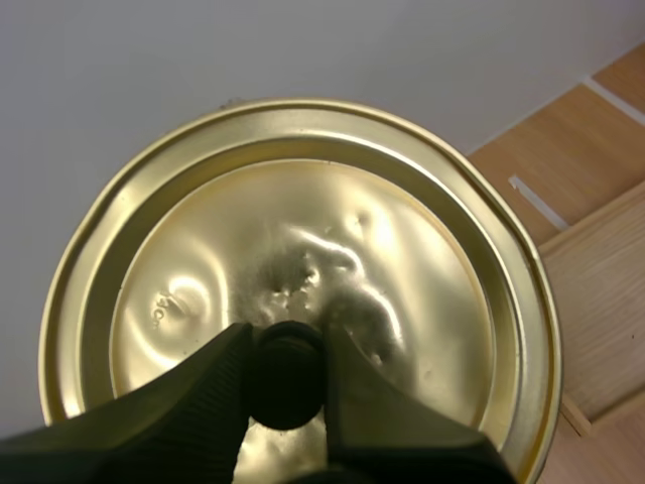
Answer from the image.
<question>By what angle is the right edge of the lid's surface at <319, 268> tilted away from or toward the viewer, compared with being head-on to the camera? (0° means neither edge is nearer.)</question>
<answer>toward by 5 degrees</answer>
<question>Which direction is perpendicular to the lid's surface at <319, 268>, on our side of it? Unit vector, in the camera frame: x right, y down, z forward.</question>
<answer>x=-0.07, y=-0.01, z=-1.00</answer>
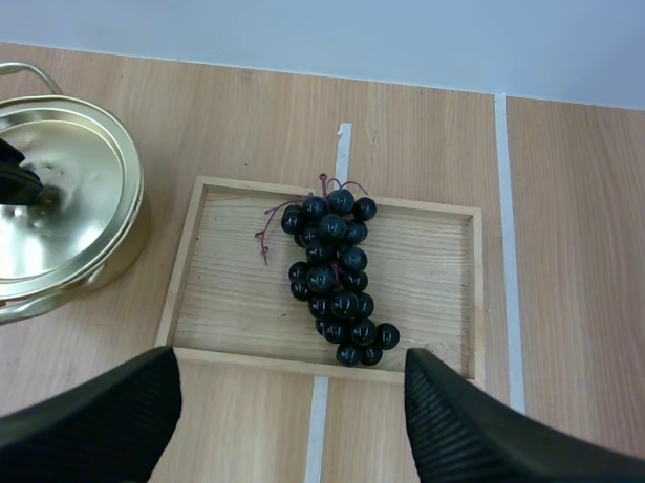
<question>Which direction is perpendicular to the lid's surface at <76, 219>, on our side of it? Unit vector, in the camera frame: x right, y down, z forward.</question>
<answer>x=0.05, y=-0.37, z=-0.93</answer>
